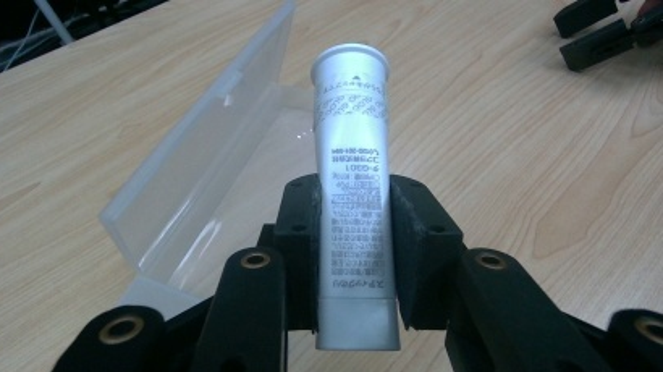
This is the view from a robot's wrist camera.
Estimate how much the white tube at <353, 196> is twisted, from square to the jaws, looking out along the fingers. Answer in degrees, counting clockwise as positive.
-1

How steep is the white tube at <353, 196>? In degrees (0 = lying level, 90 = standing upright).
15°

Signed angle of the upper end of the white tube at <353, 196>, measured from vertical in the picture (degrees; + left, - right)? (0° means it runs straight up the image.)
3

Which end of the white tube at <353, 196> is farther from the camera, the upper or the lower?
upper

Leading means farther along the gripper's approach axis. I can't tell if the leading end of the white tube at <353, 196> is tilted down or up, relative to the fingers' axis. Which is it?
up

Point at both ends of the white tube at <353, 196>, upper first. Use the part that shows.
<345, 44> and <361, 350>

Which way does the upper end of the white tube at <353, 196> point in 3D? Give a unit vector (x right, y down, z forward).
[-0.03, -0.92, 0.39]

